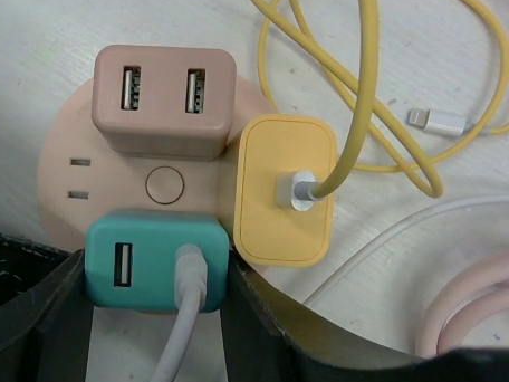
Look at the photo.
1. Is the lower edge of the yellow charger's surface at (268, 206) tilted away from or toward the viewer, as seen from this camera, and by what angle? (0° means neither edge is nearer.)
1 degree away.
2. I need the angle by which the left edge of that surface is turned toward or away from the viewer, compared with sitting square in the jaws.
1 degree away.
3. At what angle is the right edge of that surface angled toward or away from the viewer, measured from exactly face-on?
12 degrees away.
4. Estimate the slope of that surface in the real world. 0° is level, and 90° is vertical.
6 degrees.
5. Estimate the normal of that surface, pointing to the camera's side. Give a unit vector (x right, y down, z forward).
(0.18, -0.01, -0.98)
